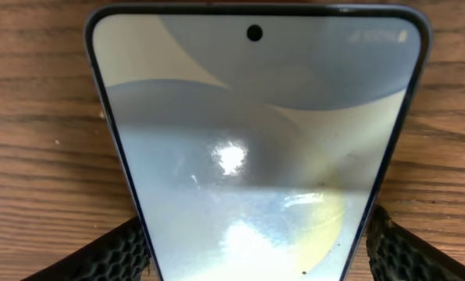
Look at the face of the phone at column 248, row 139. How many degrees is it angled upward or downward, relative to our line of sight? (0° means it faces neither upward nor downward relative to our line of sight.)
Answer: 29° down
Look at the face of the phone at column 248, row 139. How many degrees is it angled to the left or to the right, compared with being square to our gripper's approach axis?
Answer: 1° left
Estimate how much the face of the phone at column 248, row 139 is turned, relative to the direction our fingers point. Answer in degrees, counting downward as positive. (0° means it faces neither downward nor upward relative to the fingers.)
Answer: 4
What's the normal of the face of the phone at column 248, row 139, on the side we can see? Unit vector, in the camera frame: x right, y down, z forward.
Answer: x=-0.08, y=0.49, z=-0.87
